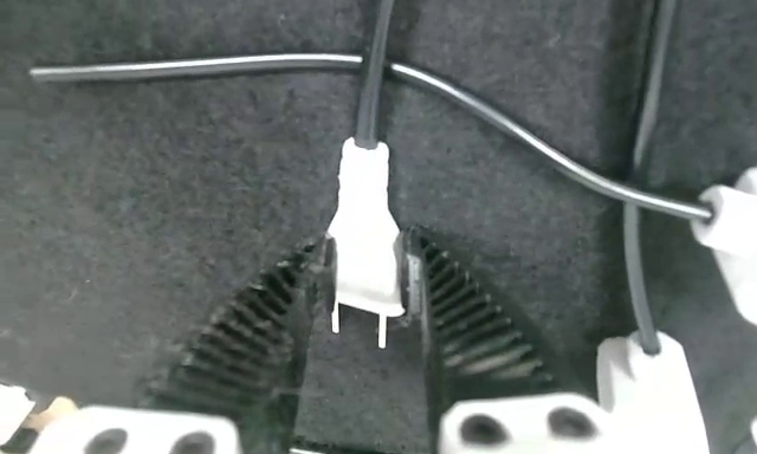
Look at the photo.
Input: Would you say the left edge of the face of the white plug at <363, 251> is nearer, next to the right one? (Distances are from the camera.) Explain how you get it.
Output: Normal (right, down, forward): (-0.16, 0.36, -0.92)
Result: No
